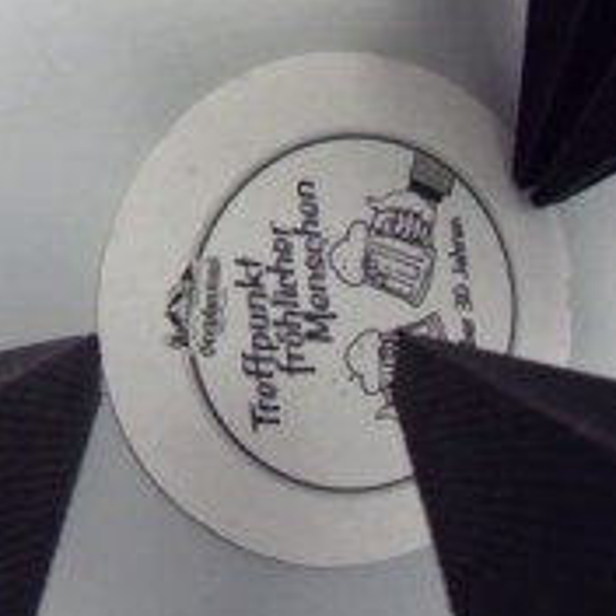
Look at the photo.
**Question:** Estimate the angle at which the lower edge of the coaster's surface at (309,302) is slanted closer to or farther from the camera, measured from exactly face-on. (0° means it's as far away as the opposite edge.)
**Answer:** 1 degree farther

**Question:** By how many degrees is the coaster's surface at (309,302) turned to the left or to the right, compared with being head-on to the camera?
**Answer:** 21 degrees right

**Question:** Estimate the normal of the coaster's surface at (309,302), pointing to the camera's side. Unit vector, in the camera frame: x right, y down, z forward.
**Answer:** [0.35, 0.03, -0.94]

